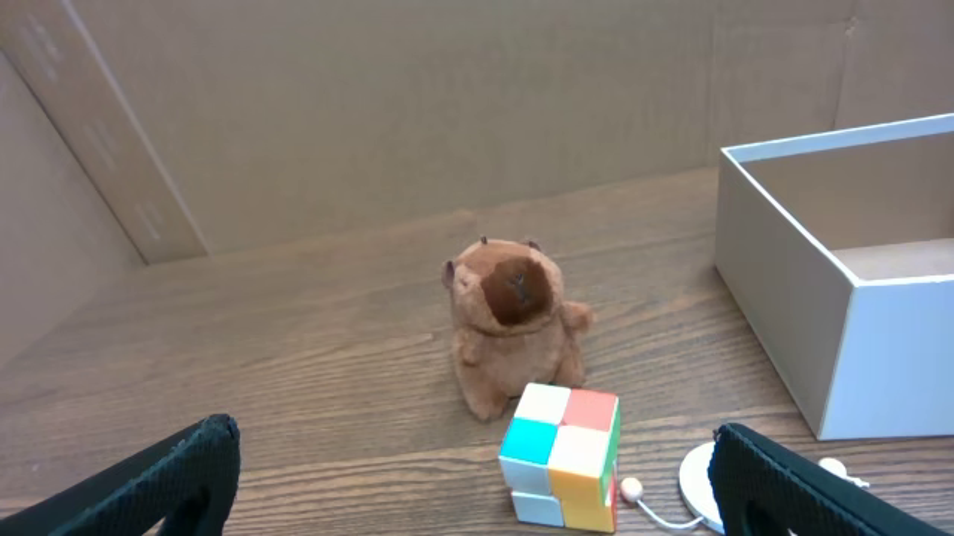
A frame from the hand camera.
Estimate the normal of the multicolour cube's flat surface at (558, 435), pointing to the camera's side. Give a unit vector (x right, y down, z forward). x=-0.19, y=-0.84, z=-0.51
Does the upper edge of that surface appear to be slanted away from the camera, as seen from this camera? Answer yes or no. Yes
